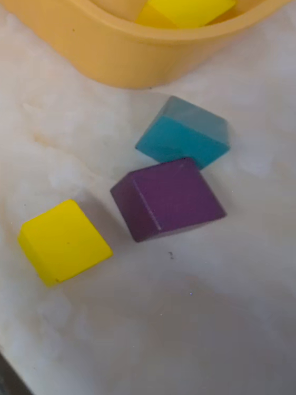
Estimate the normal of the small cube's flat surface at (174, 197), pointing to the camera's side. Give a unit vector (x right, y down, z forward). (0.35, -0.27, -0.90)
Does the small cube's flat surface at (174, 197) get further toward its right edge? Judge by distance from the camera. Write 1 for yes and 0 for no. 1
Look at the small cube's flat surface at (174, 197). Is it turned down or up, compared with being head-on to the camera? up
